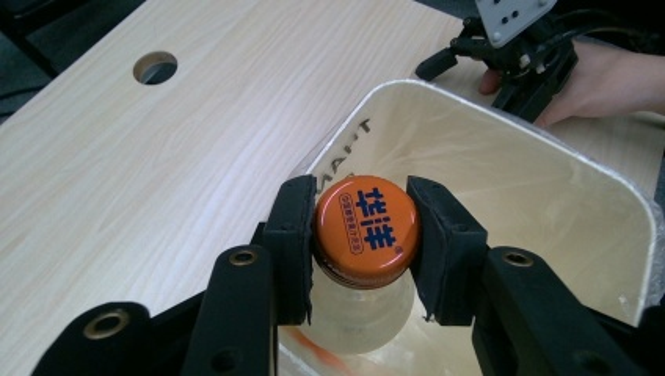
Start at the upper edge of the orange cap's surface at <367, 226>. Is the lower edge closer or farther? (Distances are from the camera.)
closer
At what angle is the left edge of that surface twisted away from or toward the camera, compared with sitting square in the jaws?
0 deg
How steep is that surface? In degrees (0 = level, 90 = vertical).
6 deg
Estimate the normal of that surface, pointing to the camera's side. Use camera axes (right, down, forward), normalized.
[0.00, -0.49, -0.87]
